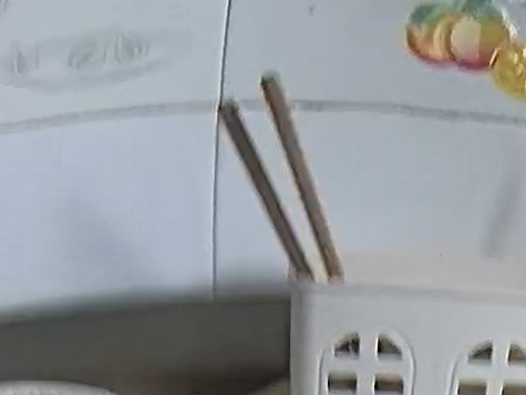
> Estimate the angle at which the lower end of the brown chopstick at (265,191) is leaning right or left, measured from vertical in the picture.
26 degrees right
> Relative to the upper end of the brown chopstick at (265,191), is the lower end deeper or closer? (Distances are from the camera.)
deeper
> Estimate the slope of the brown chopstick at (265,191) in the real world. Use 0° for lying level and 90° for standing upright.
60 degrees
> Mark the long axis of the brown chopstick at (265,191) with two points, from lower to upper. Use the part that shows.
(308,281) and (223,102)
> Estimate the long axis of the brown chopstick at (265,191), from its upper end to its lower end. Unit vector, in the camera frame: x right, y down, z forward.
x=0.41, y=0.83, z=0.39
